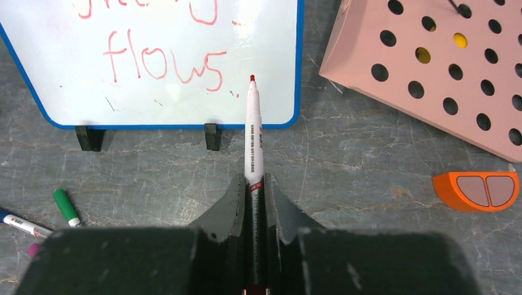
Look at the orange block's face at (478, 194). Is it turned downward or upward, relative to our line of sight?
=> Up.
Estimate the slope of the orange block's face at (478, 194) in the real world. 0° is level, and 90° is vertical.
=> 1°.
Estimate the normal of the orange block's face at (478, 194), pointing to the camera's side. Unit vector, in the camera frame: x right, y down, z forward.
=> [-0.06, -0.27, -0.96]
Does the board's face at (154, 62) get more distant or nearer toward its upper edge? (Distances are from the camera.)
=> Nearer.
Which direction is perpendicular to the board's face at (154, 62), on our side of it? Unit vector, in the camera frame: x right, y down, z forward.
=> [-0.06, 0.53, -0.85]
